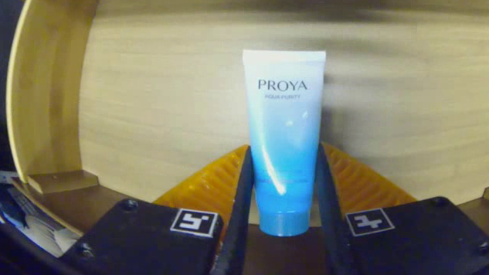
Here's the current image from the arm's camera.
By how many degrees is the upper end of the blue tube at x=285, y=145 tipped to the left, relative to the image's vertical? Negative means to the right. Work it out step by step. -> Ends: upper x=289, y=50; lower x=282, y=236
Result: -2
